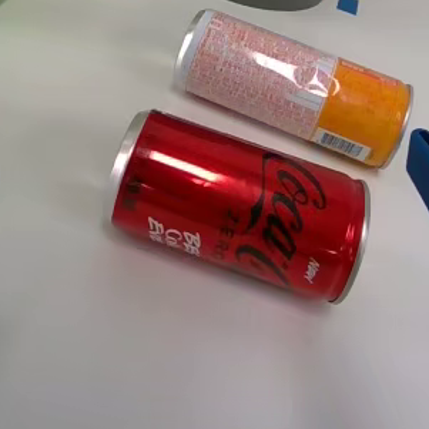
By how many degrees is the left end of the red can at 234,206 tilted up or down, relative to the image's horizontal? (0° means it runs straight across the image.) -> Up by 20 degrees
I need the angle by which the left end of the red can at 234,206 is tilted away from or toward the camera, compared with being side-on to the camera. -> Toward the camera by 3 degrees
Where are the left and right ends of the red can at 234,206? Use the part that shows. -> 114,161 and 362,253
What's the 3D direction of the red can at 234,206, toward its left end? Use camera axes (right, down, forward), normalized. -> (-0.94, -0.33, -0.03)
